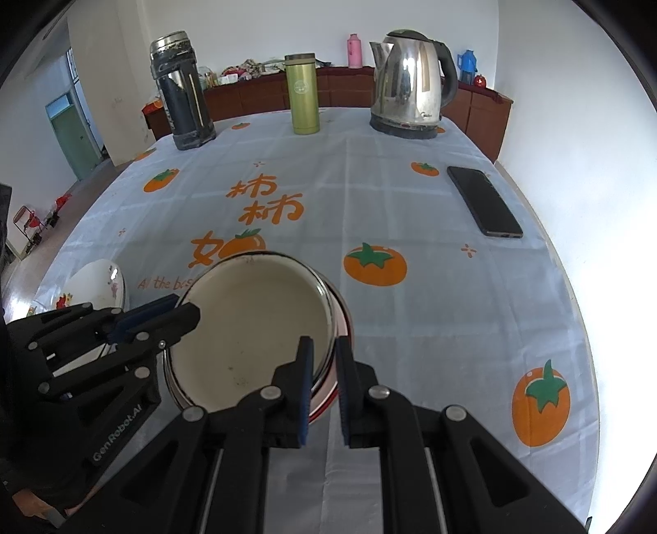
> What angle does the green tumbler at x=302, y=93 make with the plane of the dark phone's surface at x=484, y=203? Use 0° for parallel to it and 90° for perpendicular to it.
87°
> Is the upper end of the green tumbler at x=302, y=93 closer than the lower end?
yes
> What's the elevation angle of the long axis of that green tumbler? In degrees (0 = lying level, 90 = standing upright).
88°
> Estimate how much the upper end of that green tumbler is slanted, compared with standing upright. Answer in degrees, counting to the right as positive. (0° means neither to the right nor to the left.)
2
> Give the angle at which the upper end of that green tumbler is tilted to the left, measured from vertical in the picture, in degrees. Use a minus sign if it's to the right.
4
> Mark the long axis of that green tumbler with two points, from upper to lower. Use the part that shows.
x=300, y=53 and x=305, y=134
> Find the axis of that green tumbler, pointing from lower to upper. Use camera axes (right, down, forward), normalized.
(-0.01, -0.65, -0.76)
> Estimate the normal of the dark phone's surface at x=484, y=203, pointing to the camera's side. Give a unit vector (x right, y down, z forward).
(-0.06, -0.62, -0.78)
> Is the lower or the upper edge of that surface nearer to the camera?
the lower edge
